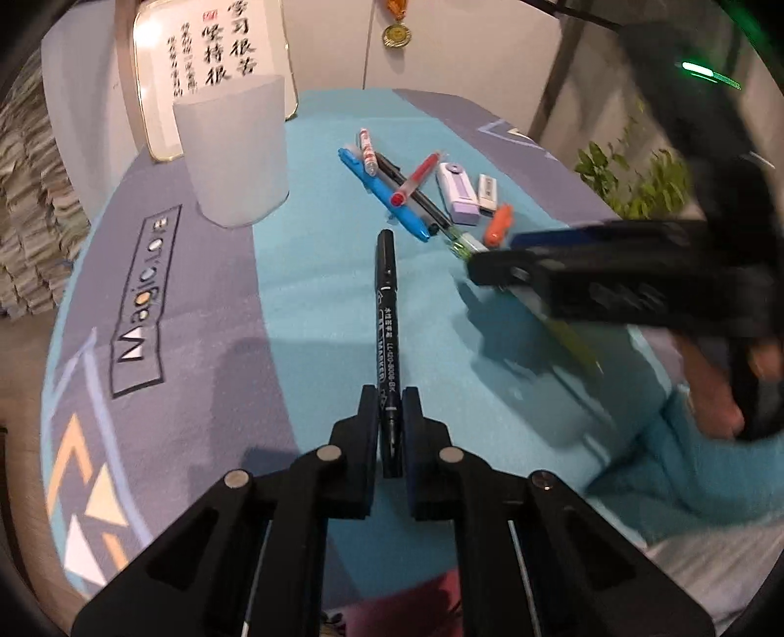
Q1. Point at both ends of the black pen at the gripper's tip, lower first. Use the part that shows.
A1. (392,477) and (384,229)

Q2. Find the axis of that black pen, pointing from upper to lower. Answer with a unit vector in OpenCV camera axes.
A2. [0.03, 0.83, -0.56]

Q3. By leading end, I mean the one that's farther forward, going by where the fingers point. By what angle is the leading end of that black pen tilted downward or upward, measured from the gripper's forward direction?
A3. up by 41 deg

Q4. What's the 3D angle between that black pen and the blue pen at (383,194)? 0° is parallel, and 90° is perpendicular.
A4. 29 deg

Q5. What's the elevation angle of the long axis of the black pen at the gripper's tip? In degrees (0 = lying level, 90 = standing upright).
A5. 0 deg

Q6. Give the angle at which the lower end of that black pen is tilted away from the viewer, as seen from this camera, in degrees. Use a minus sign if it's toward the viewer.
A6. -33

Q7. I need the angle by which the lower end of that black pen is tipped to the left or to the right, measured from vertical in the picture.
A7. right by 2 deg

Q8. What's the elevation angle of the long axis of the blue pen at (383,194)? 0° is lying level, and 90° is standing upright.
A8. 0 deg

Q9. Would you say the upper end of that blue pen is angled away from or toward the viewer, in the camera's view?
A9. away

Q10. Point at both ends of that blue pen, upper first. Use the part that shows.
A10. (338,150) and (428,240)

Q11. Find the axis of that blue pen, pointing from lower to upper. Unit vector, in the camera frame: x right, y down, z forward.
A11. [-0.51, -0.75, 0.42]

